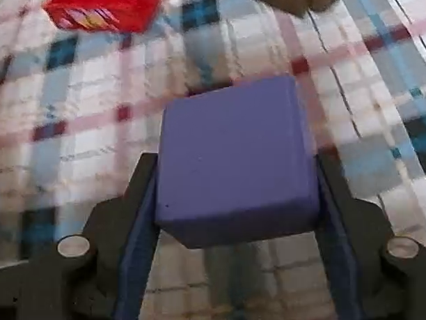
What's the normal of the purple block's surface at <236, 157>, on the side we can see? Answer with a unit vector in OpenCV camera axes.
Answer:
x=-0.32, y=-0.48, z=-0.82
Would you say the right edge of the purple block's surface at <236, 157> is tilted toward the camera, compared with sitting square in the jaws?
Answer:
yes
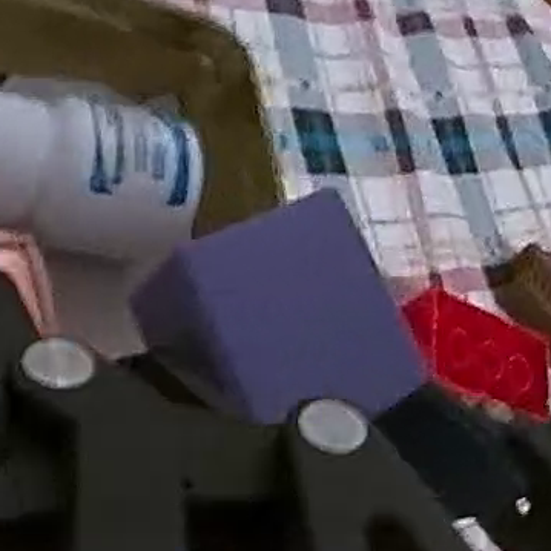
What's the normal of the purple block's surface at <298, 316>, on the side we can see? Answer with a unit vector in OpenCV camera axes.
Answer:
x=0.57, y=-0.36, z=-0.74
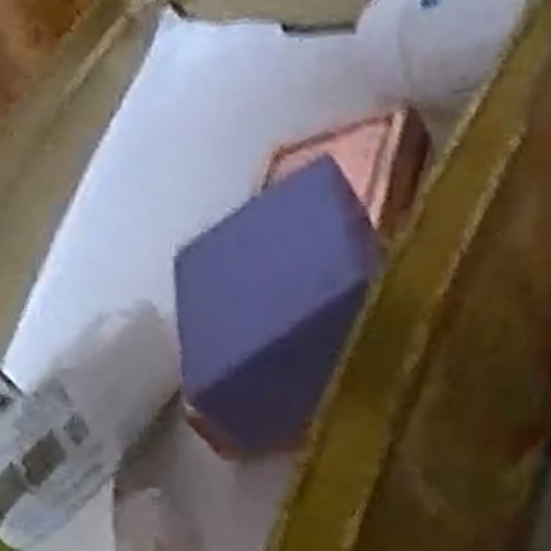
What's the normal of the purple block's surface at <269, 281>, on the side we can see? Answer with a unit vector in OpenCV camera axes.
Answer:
x=-0.54, y=-0.56, z=-0.62
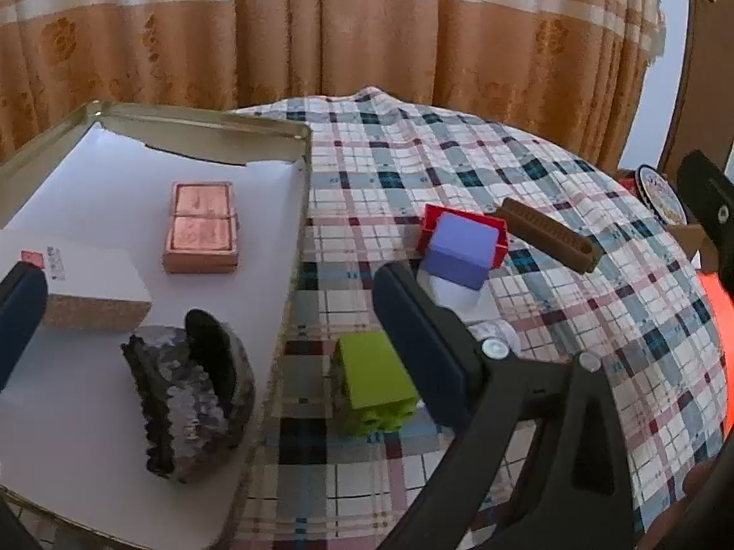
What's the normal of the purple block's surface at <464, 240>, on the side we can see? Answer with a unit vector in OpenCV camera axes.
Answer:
x=0.16, y=-0.69, z=-0.71
